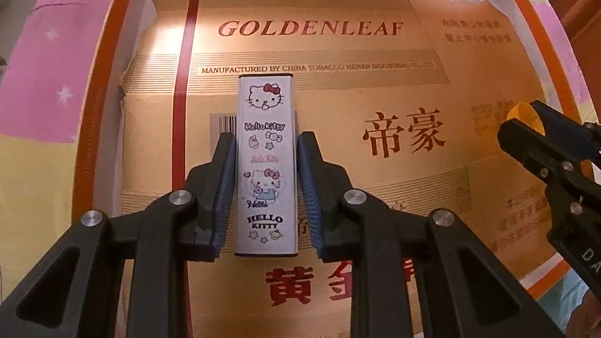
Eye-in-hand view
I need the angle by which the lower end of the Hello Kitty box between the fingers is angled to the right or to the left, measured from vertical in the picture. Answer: 0°.
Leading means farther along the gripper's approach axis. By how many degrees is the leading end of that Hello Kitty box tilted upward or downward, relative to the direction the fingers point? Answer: Up by 48°.
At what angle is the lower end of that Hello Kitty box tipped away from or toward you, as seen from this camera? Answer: Toward by 8°.
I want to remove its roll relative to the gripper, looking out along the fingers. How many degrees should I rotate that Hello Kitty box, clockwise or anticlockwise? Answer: 0°.
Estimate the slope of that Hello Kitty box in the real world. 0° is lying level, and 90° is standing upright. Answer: 5°.
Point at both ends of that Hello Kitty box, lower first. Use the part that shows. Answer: (267, 257) and (267, 73)
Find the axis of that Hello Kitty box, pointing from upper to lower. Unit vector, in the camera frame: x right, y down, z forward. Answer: (0.03, 0.99, -0.11)
